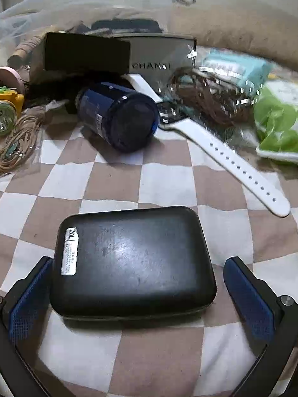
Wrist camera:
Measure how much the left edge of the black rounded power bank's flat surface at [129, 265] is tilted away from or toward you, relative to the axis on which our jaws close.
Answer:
Away by 2°.
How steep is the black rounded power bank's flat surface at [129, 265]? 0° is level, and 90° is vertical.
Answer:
0°.
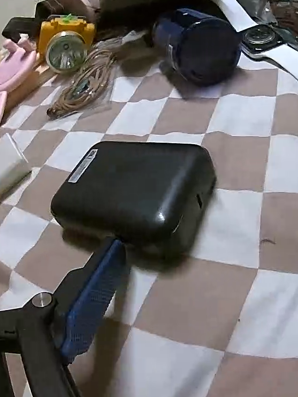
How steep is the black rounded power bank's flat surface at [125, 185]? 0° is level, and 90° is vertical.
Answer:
0°.
